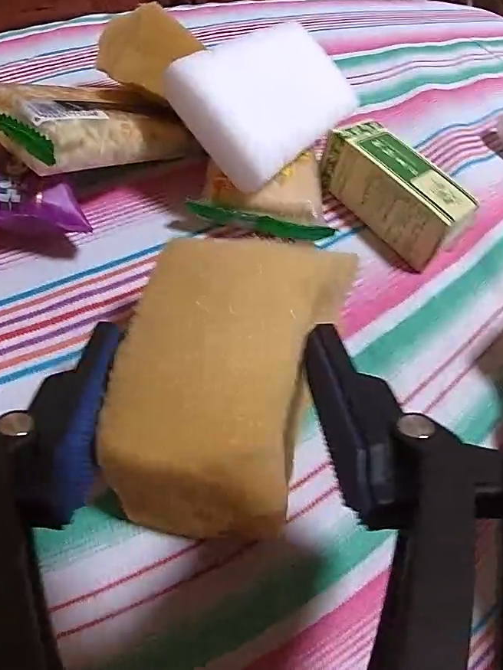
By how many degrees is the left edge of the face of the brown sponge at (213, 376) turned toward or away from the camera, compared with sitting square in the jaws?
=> 2 deg away.
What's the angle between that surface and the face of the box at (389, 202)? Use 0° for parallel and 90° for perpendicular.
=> 73 deg.
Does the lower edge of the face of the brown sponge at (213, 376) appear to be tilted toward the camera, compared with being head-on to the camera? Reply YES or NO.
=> YES
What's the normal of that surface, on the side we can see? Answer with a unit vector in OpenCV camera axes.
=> [0.05, -0.44, -0.90]
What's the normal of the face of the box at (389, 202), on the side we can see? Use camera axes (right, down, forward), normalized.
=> [-0.72, 0.40, -0.56]
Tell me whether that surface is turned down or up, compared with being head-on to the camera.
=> Down.
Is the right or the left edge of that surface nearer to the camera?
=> Right.
